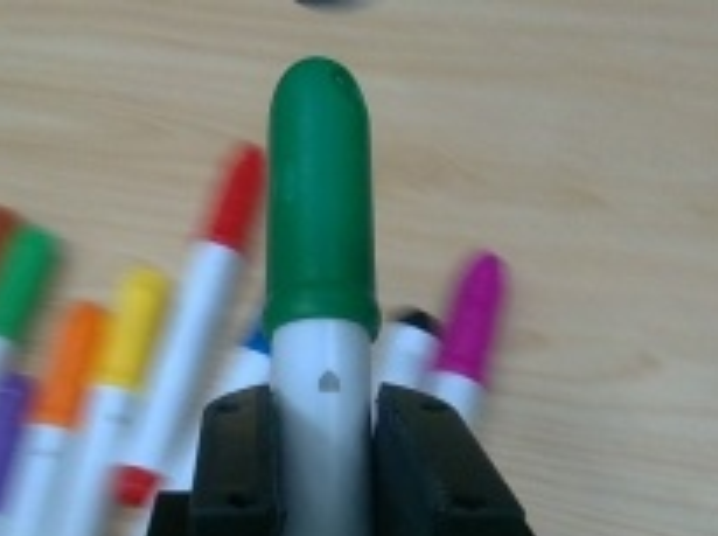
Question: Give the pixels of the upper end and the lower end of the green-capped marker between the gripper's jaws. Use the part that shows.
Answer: <323, 57> and <322, 334>

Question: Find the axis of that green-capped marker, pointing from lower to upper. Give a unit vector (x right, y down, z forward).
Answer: (-0.02, -0.90, 0.43)

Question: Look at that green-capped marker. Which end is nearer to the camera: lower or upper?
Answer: the lower end

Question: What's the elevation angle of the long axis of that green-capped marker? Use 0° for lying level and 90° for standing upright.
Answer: 11°

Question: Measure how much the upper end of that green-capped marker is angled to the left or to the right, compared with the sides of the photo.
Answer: 0°

